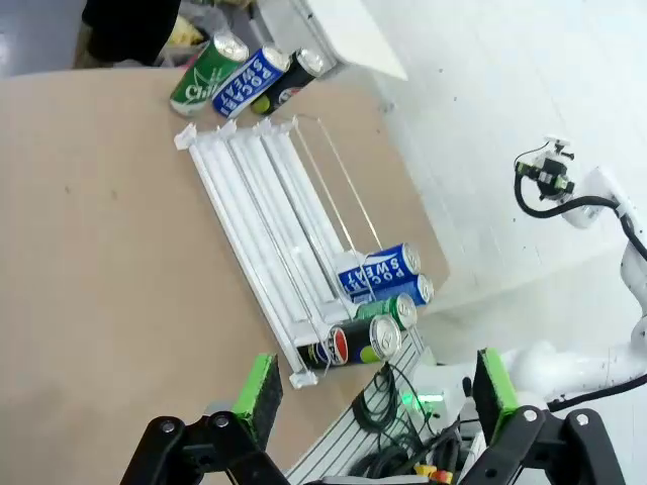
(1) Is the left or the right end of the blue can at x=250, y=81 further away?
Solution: left
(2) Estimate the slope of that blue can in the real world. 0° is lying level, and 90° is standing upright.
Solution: 88 degrees
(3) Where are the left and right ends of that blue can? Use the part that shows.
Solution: x=217, y=112 and x=284, y=50
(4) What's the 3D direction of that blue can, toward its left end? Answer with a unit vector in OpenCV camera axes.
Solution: [-0.73, 0.34, 0.59]
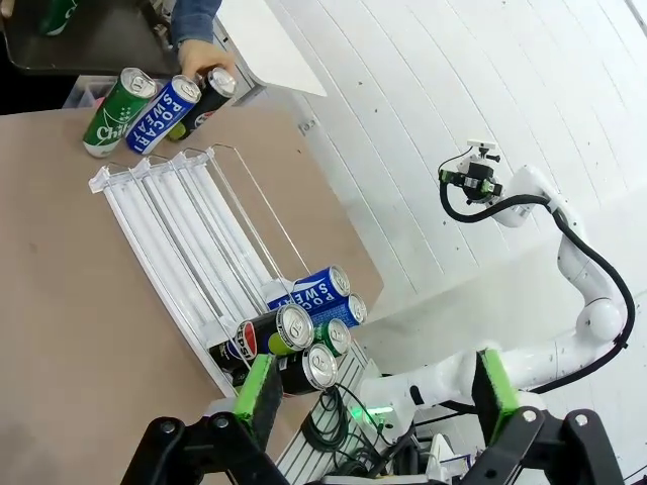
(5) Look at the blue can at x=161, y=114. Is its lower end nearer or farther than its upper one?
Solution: farther
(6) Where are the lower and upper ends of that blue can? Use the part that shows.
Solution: x=131, y=149 and x=192, y=81
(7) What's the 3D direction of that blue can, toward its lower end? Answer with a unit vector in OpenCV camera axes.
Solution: [-0.78, 0.44, 0.44]
